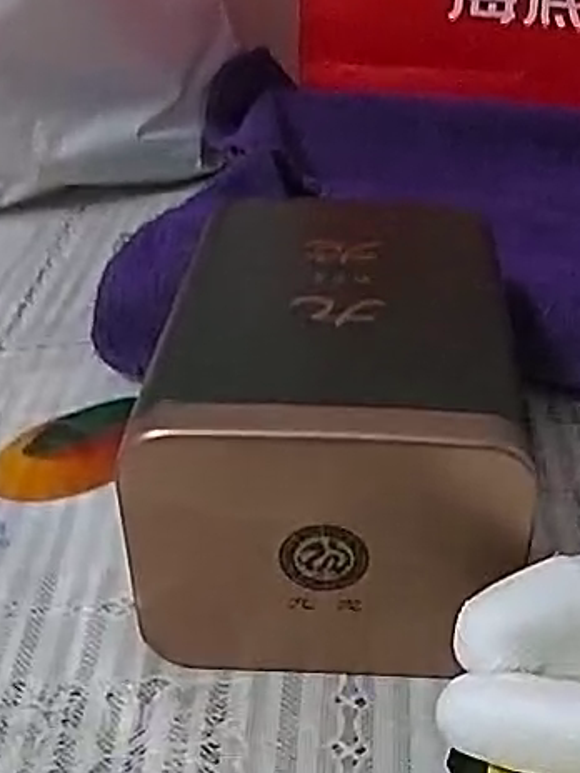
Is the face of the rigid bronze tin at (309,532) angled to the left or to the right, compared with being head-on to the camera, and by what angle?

Left by 4°

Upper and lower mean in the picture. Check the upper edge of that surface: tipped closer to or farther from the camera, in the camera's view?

Closer

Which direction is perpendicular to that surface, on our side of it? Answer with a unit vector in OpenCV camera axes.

x=-0.07, y=0.47, z=-0.88

